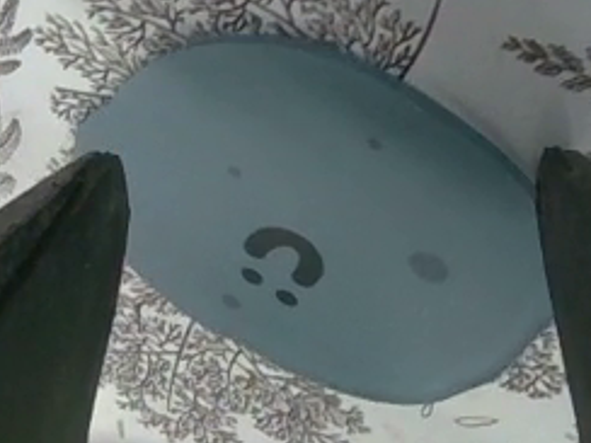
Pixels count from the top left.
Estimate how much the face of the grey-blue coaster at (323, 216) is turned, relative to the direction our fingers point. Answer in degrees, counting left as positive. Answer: 23
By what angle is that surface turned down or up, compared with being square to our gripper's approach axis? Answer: Up by 13°
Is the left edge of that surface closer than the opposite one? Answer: Nope
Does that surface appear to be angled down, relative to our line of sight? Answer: Yep
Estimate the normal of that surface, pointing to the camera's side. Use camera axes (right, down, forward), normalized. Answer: [-0.40, 0.68, -0.61]
